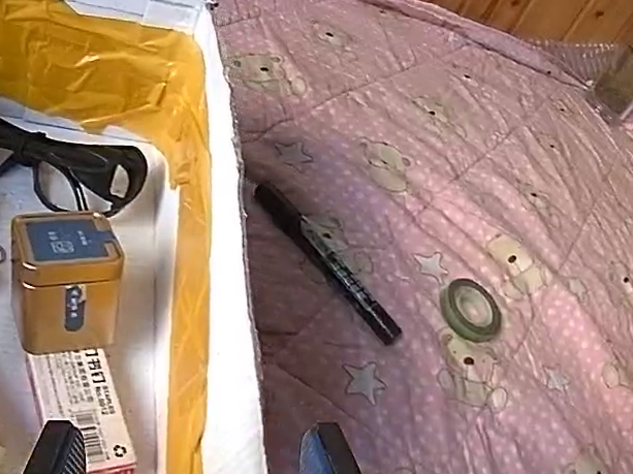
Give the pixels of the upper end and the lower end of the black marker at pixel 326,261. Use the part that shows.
254,183 and 396,340
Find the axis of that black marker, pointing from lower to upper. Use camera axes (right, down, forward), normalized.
[-0.66, -0.71, 0.23]
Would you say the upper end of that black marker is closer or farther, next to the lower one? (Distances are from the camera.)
farther
